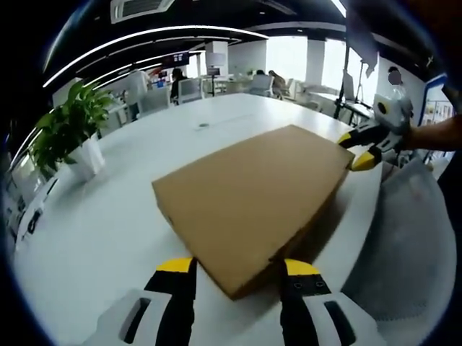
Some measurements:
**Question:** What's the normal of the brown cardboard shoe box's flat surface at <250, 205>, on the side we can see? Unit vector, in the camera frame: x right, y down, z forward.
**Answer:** [-0.03, -0.78, -0.62]

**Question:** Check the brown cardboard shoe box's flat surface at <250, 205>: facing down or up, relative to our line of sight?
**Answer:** up

